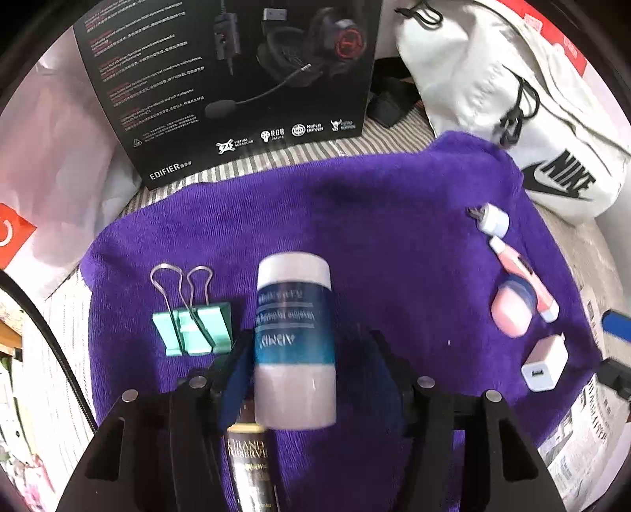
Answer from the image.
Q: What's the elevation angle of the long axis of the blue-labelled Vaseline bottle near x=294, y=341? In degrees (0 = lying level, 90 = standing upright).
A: 0 deg
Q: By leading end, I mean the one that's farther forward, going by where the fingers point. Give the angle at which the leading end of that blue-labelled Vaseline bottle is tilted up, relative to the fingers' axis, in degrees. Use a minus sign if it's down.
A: 51
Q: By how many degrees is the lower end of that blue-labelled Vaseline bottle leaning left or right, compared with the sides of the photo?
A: 2 deg right
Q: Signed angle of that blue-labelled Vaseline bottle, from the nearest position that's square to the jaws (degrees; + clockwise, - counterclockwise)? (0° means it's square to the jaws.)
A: -4
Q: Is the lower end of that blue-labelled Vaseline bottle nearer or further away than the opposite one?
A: Nearer
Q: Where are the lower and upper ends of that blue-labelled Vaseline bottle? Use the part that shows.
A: x=299, y=430 and x=292, y=252
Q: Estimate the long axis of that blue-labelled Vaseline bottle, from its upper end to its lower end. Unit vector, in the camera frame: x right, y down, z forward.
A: [0.06, 0.88, -0.46]
